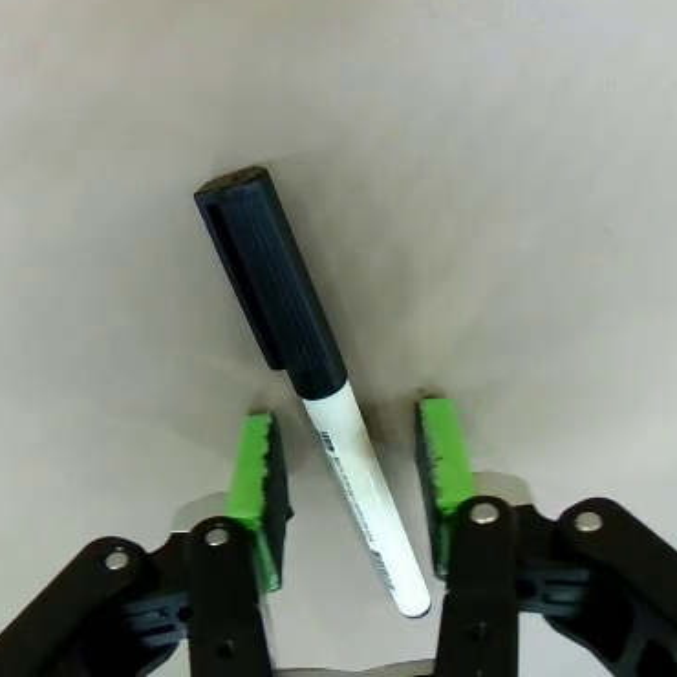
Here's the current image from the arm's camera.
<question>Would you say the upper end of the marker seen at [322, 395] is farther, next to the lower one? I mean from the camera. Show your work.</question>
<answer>Ends: upper [226, 174]; lower [423, 614]
Axis, lower to upper (right, down, forward): x=-0.33, y=-0.80, z=-0.50
Result: no</answer>
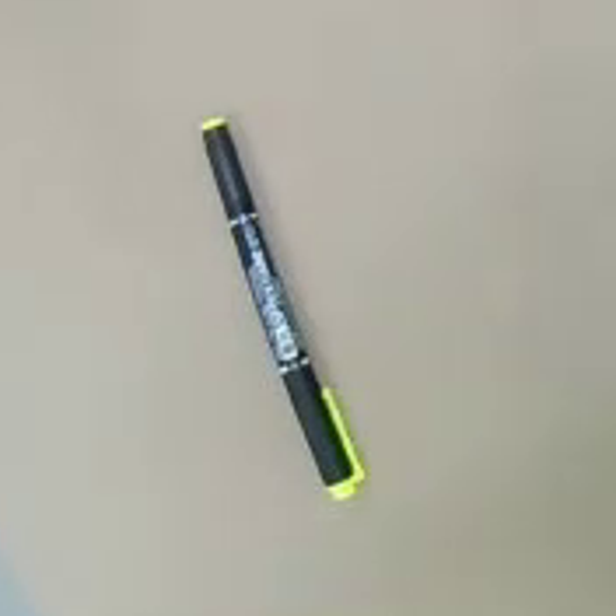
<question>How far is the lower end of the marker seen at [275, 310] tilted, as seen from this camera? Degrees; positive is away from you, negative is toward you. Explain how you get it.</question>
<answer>Ends: lower [349, 496]; upper [209, 120]
Axis, upper to lower (right, down, forward): x=0.36, y=0.93, z=0.03
Result: 1</answer>
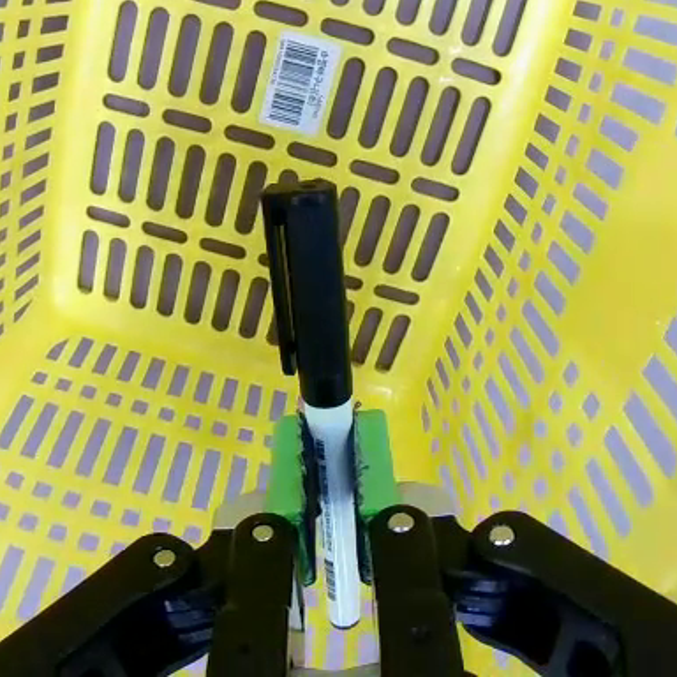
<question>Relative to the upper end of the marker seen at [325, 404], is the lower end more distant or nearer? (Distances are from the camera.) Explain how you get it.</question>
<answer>Ends: lower [350, 628]; upper [299, 181]
Axis, upper to lower (right, down, forward): x=0.09, y=0.90, z=0.42
Result: more distant</answer>
